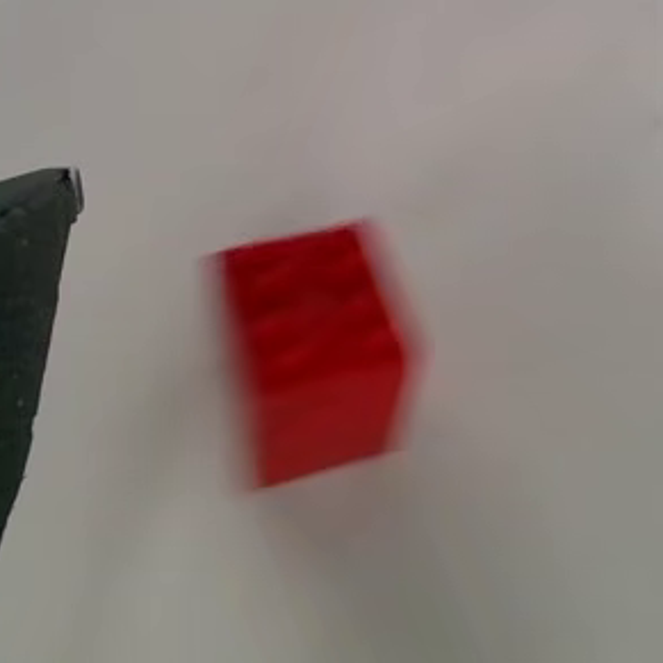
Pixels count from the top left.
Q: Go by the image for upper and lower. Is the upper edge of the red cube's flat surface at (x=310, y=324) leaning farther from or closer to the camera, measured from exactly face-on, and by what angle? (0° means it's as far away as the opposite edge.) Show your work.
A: Normal (right, down, forward): (0.01, -0.52, -0.85)
Result: farther by 32°
